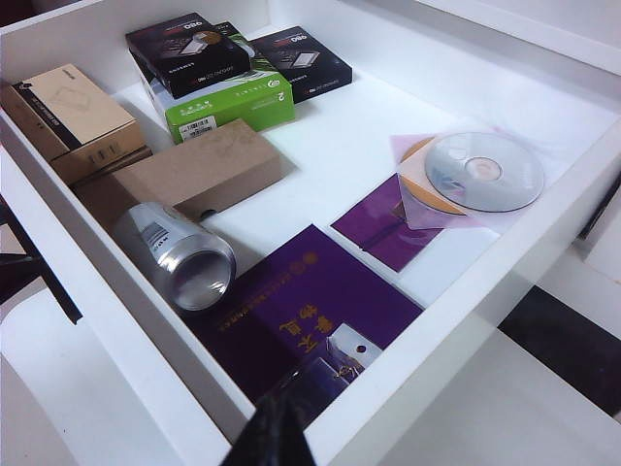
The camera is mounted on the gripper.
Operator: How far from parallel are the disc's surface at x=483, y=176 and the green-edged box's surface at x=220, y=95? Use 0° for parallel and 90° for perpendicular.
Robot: 2°
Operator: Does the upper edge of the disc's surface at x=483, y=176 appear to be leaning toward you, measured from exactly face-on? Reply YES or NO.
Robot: NO
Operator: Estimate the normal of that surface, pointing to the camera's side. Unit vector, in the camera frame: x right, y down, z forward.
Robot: [-0.05, -0.62, -0.78]
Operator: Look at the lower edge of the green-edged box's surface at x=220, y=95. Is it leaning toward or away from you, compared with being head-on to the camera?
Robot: toward me
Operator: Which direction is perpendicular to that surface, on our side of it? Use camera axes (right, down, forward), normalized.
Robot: [-0.02, -0.60, -0.80]
